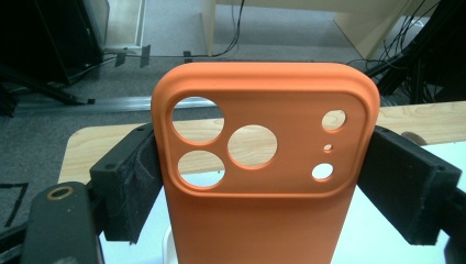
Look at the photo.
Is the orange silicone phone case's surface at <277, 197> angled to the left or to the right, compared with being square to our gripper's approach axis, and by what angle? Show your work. Normal (right, down, forward): [0.00, 0.41, -0.91]
Fingers: [0.00, -0.30, 0.95]
Result: 0 degrees
